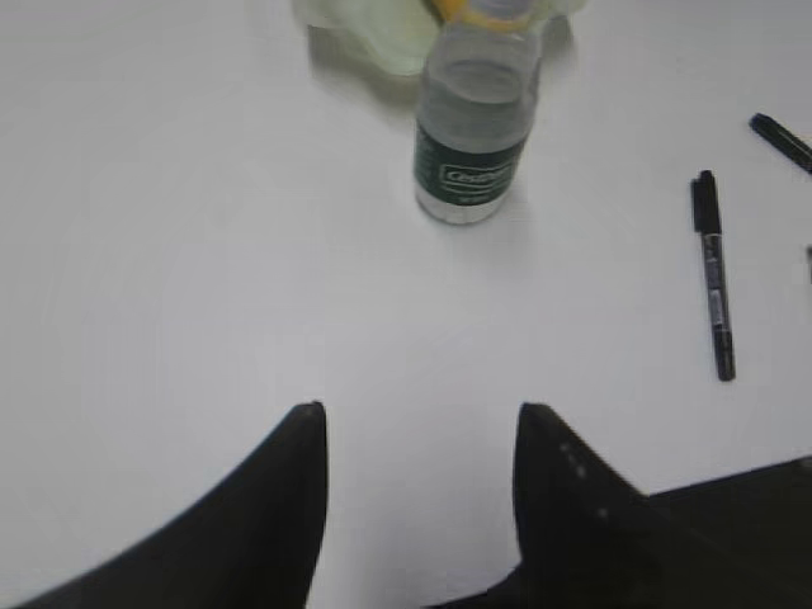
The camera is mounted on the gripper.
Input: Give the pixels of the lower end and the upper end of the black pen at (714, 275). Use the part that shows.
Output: (727, 380) and (701, 171)
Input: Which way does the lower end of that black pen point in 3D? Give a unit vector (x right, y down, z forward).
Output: x=-0.09, y=0.92, z=-0.38
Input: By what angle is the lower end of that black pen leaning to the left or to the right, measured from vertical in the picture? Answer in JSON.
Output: {"direction": "right", "degrees": 7}
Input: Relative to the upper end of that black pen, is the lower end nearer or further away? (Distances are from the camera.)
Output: Nearer.
